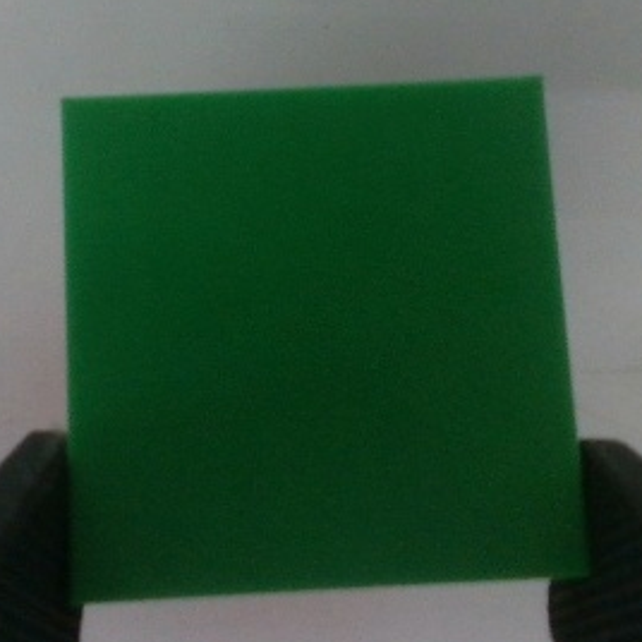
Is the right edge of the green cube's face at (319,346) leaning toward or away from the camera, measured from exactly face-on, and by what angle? 2° away.
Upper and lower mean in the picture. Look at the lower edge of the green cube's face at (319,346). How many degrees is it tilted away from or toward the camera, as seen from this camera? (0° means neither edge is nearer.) 3° toward.
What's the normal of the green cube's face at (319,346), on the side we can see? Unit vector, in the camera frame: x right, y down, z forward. x=0.04, y=-0.07, z=-1.00
